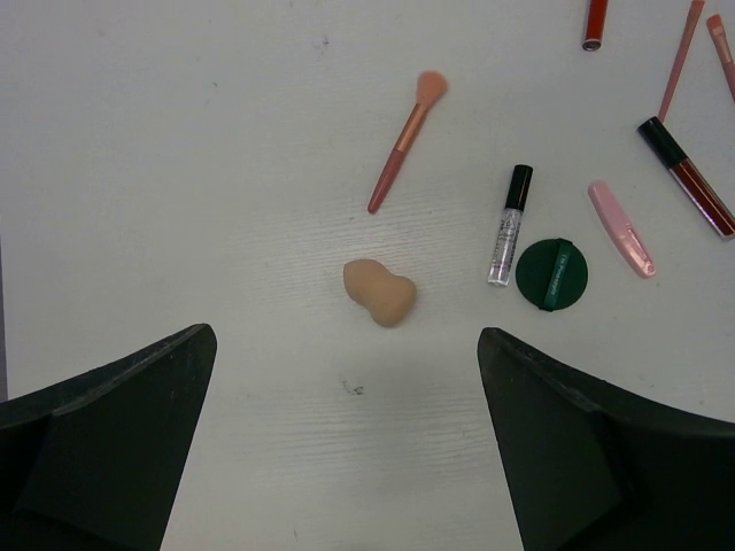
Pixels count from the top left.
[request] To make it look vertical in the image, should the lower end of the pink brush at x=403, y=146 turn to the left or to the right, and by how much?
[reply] turn it right by 27 deg
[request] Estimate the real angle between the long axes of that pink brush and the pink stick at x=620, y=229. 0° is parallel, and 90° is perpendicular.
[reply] 54 deg
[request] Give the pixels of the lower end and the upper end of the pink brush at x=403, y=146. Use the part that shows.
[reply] x=370, y=212 and x=439, y=73
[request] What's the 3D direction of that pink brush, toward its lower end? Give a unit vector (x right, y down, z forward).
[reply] [-0.44, 0.90, -0.02]
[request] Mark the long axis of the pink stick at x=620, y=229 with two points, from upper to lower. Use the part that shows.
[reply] x=592, y=182 and x=648, y=277
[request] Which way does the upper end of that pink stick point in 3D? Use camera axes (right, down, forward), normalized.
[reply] [-0.46, -0.88, 0.11]
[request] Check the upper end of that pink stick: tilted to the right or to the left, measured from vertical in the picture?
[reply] left
